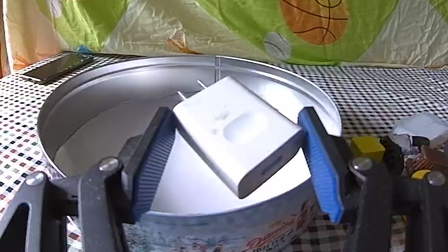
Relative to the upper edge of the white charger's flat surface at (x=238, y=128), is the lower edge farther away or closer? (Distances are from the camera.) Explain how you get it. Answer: Normal (right, down, forward): (-0.09, -0.59, -0.81)
Result: closer
